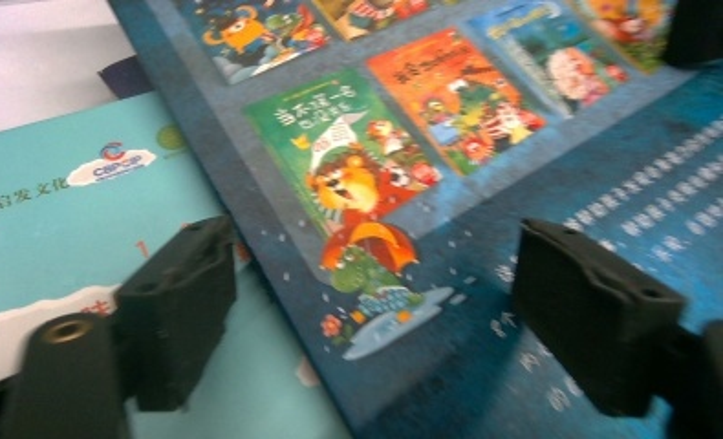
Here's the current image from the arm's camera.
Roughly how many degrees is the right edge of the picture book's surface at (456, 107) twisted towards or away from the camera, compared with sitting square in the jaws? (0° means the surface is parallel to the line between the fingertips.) Away by 5 degrees
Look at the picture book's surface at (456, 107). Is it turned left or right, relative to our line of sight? Right
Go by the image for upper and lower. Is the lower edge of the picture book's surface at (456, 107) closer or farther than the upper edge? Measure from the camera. Closer
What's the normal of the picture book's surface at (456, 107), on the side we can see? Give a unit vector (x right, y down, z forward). [0.14, -0.42, -0.89]
